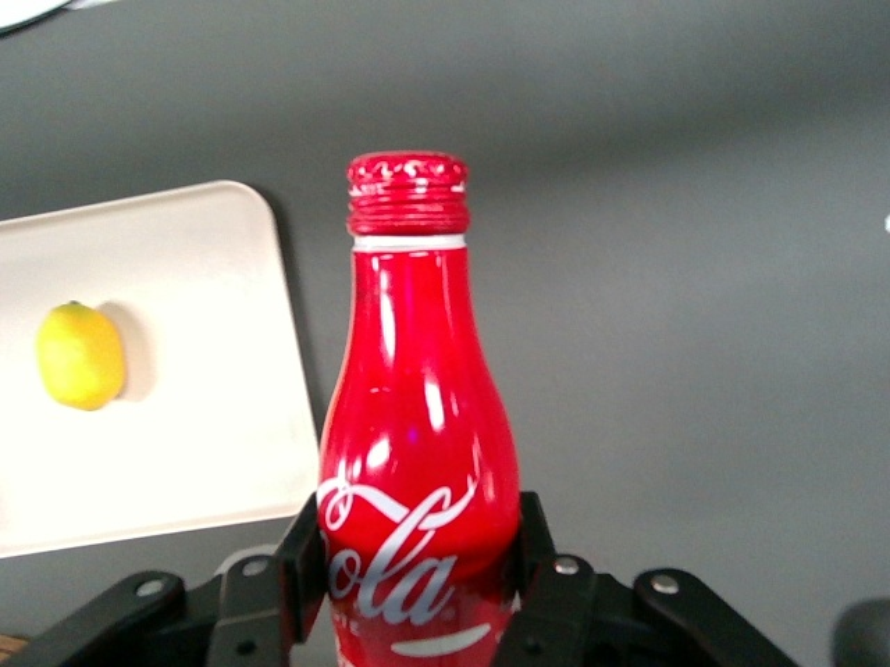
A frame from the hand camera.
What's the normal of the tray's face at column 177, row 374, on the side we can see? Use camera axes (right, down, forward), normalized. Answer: x=-0.04, y=0.08, z=-1.00
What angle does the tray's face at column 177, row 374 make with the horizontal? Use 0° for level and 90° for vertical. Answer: 1°
